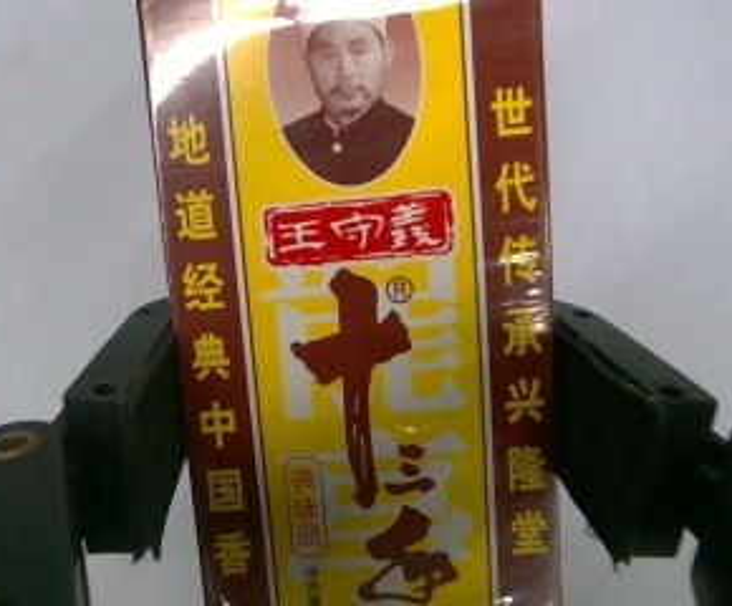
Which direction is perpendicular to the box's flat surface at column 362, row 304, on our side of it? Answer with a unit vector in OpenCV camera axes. [0.11, 0.08, -0.99]
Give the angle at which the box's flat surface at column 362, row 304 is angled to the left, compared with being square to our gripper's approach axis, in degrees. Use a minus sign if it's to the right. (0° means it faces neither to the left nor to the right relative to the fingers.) 1
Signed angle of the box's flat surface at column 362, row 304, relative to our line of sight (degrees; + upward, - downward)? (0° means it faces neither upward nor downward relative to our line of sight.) -5
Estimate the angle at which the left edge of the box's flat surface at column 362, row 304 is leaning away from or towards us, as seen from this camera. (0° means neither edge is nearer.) 6° towards us.
